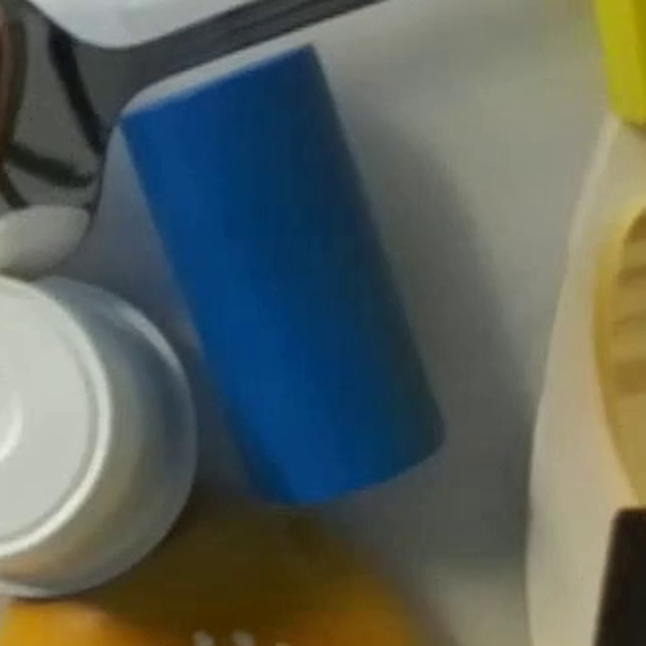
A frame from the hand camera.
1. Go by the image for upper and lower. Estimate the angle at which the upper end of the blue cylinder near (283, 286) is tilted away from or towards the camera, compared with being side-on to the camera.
Towards the camera by 1°.
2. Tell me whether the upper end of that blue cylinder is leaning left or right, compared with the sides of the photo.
Left.
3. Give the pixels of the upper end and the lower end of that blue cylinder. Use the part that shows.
(206, 80) and (360, 494)
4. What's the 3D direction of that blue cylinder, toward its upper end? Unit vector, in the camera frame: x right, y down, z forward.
(-0.34, -0.94, -0.05)
